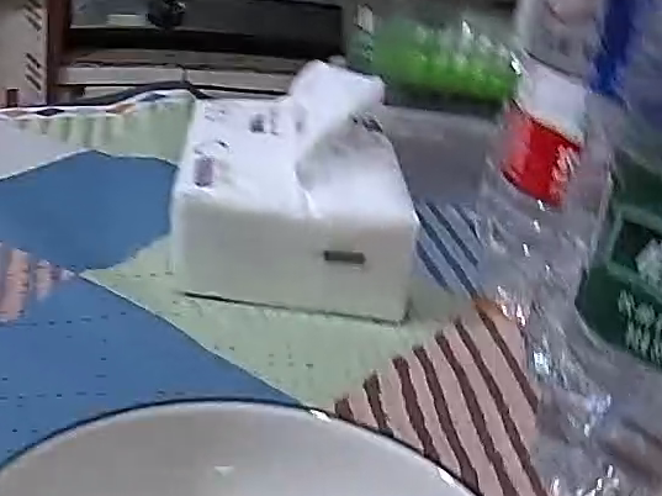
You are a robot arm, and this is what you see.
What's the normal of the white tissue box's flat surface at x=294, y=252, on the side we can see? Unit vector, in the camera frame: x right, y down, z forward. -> x=0.03, y=0.35, z=-0.94
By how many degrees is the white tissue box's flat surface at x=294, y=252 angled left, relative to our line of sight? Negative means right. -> 0
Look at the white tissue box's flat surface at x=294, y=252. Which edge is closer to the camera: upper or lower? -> the upper edge
